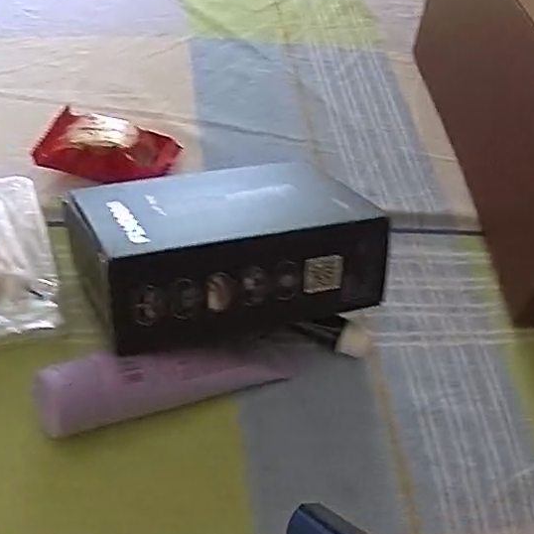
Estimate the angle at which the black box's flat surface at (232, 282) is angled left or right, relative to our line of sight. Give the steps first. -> Normal (right, down, forward): x=0.42, y=0.38, z=-0.82
Result: 24° right
